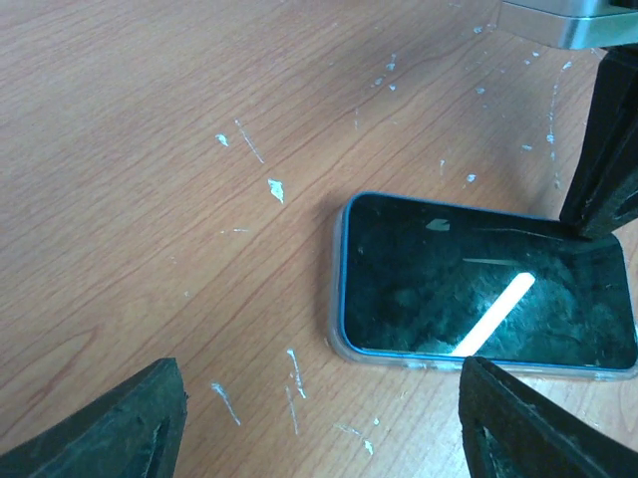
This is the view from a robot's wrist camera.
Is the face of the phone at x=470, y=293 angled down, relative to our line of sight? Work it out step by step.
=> Normal (right, down, forward): [0.19, -0.27, -0.95]
Result: No.
